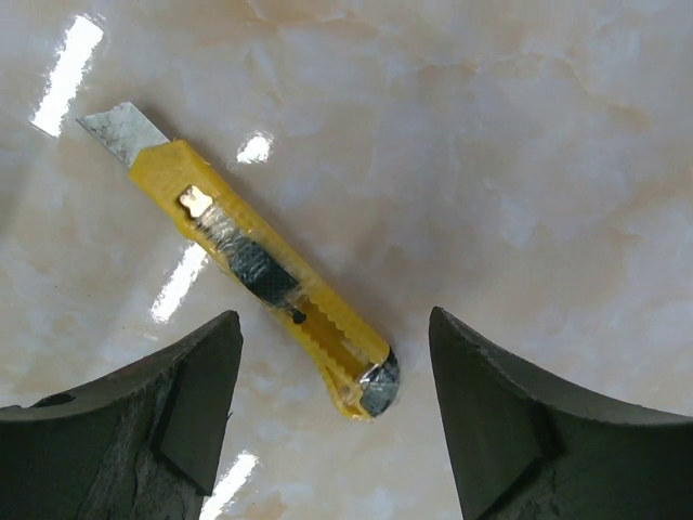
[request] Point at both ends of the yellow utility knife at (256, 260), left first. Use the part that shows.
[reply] (98, 103) and (396, 397)
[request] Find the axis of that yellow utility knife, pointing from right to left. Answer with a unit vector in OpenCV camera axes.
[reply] x=-0.67, y=-0.71, z=-0.22
